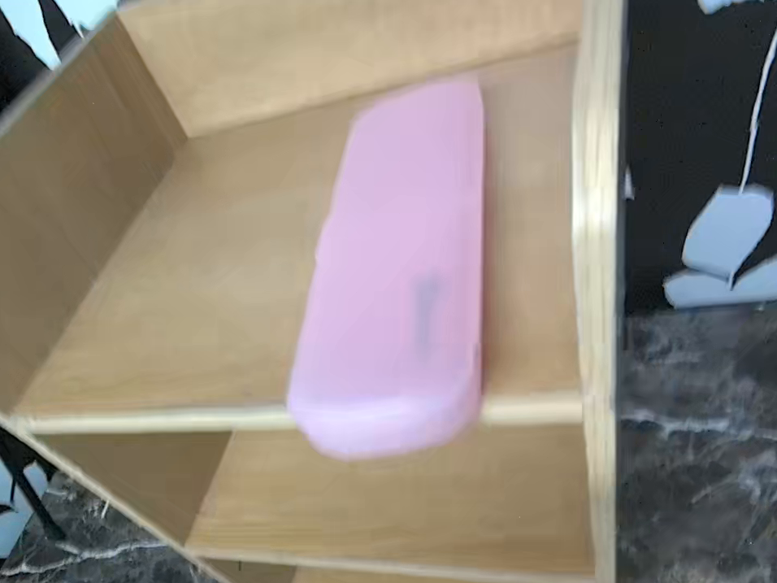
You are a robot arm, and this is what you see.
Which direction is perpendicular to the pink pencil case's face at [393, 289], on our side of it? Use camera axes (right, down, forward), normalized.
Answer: x=-0.32, y=-0.75, z=-0.59
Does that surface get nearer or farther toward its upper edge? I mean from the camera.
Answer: Farther.
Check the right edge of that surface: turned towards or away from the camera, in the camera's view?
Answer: Towards.
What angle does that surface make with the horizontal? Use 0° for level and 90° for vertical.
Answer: 2°.
